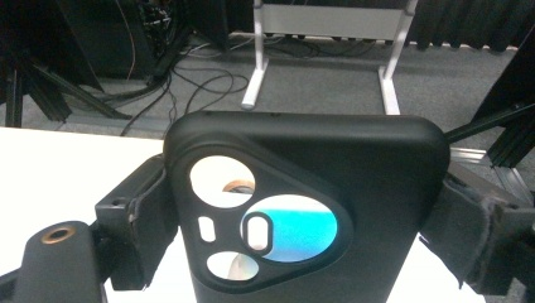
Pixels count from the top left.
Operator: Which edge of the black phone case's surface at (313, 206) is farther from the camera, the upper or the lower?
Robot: Lower
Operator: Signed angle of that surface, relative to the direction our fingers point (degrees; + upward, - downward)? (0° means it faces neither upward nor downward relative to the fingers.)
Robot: -7
